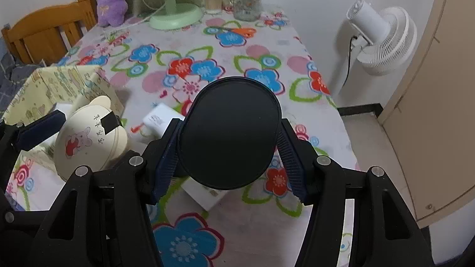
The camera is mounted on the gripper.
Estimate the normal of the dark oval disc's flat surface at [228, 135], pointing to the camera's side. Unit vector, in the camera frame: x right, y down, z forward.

(-0.02, -0.38, -0.92)

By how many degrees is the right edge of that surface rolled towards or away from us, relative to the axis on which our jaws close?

4 degrees towards

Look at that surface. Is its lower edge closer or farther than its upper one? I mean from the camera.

closer

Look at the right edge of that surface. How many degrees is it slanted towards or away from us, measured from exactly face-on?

4 degrees towards

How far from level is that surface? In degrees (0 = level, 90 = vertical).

10 degrees

